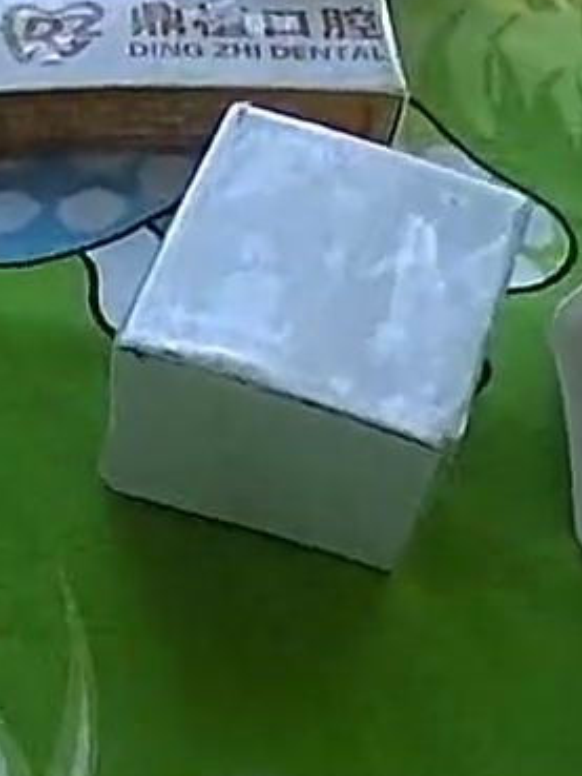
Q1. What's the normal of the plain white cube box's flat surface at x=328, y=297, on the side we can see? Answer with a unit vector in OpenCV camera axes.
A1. (0.14, -0.54, -0.83)

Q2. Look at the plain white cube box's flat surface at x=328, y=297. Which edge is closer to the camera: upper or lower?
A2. lower

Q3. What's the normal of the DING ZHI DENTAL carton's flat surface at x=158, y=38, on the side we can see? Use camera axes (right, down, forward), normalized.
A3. (0.13, -0.57, -0.81)

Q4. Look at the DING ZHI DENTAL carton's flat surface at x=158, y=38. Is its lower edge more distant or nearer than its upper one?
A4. nearer

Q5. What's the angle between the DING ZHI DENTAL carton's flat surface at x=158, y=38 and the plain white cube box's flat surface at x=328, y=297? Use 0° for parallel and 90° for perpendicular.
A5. 2 degrees

